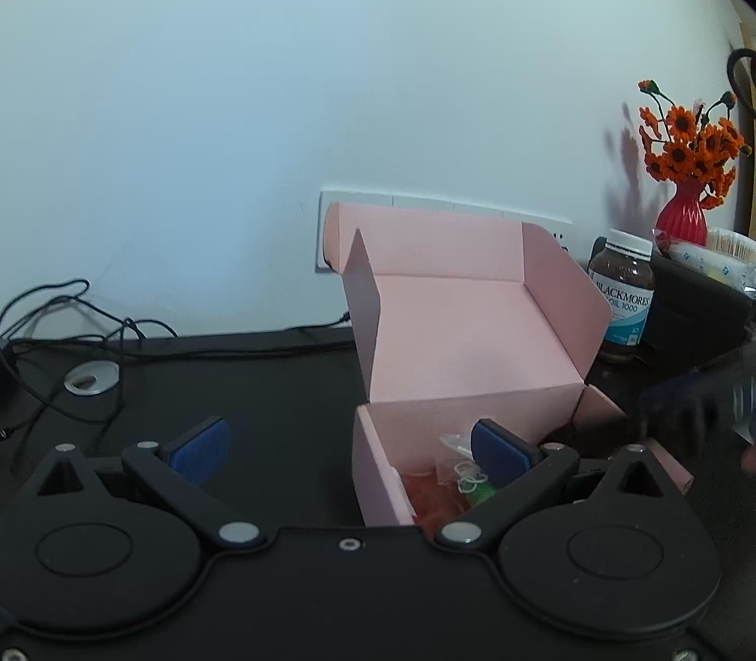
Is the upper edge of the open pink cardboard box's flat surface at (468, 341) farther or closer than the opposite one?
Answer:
Farther.
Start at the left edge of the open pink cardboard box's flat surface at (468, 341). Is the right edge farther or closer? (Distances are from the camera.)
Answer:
Farther.
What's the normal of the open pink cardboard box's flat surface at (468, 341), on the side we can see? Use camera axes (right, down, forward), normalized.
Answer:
x=0.19, y=-0.68, z=-0.71
